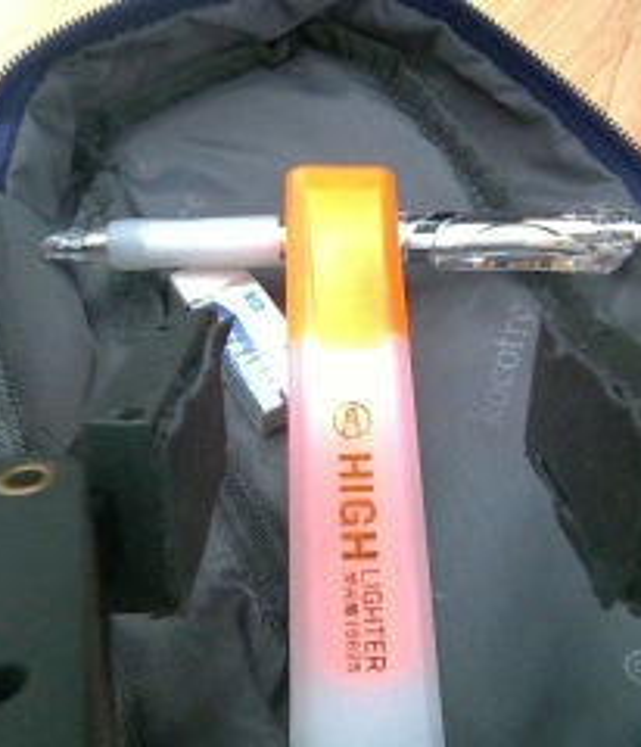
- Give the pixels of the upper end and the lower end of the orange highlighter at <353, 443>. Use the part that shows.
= <342, 164> and <365, 746>
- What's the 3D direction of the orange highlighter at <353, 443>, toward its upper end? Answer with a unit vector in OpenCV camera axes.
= x=-0.02, y=-0.93, z=0.37
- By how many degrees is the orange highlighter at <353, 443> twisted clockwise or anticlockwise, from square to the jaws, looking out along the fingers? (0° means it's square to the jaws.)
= 2° anticlockwise.
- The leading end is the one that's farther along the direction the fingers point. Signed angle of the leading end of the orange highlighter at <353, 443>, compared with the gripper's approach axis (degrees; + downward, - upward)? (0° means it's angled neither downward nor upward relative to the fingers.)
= -51
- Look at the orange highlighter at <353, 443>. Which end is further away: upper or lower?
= Upper.
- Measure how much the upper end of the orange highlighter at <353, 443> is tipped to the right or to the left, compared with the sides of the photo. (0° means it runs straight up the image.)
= 2° left.
